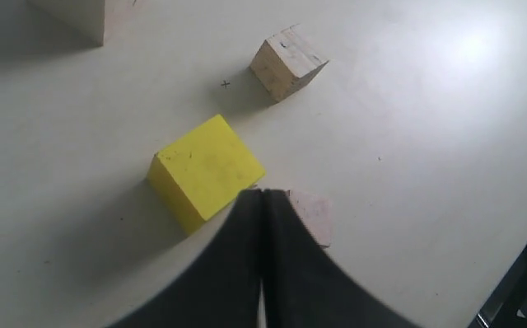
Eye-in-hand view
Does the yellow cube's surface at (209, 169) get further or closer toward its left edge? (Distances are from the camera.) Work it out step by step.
Normal (right, down, forward): [0.35, -0.33, -0.88]
Result: Closer.
